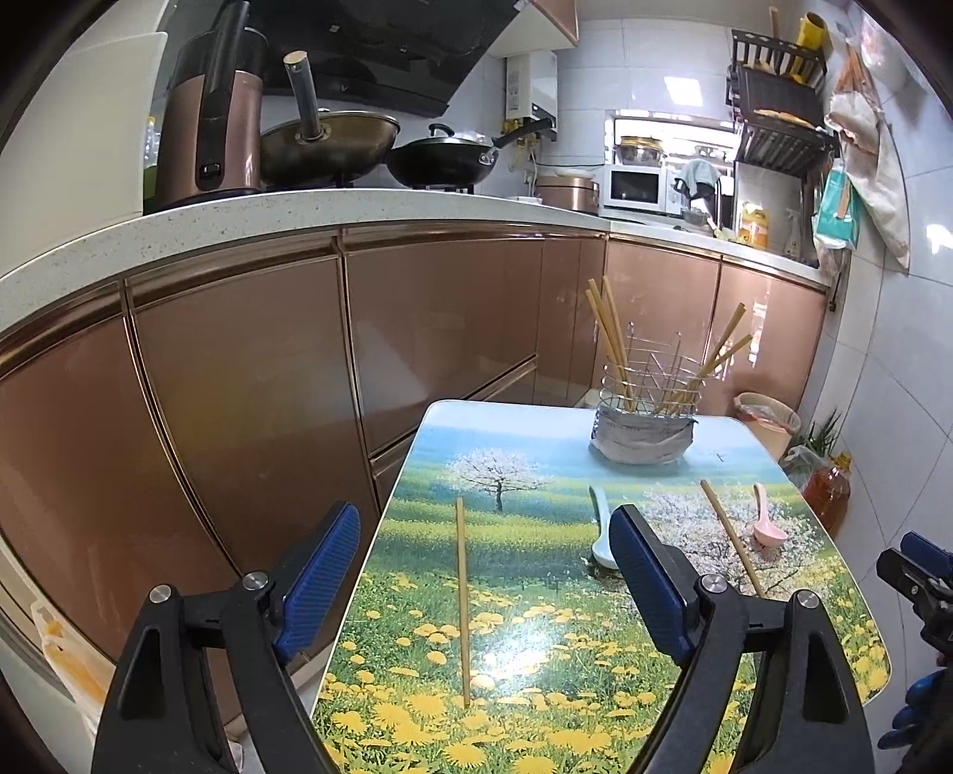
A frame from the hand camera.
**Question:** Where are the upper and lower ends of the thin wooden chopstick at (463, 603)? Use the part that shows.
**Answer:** (460, 497) and (468, 708)

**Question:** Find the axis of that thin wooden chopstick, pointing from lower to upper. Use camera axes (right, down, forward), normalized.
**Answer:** x=-0.05, y=-0.45, z=0.89

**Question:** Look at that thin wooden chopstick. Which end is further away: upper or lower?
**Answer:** upper

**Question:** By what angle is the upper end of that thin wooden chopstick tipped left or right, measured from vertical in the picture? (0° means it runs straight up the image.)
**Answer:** 2° left

